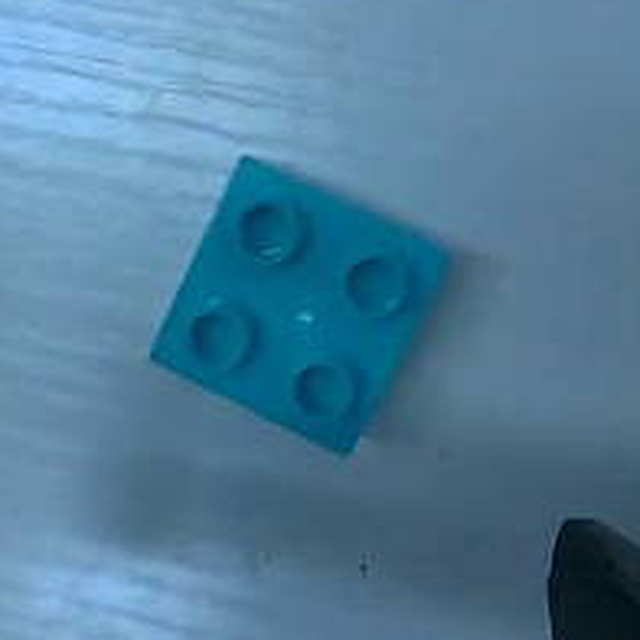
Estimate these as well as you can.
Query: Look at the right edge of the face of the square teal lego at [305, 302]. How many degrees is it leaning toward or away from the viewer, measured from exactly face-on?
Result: Toward by 4 deg
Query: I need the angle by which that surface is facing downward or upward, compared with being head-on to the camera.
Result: Up by 1 deg
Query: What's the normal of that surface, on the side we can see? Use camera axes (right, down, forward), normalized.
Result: [-0.05, 0.00, -1.00]
